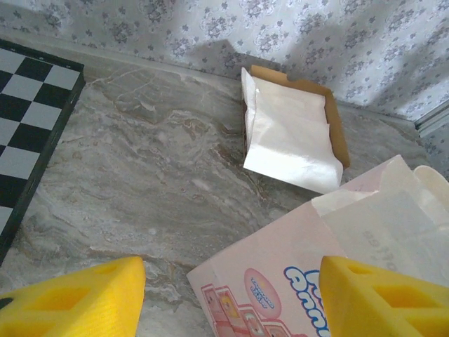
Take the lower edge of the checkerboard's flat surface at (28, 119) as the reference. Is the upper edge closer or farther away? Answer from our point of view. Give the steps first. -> Normal (right, down, forward): x=0.35, y=-0.45, z=-0.82
Result: farther away
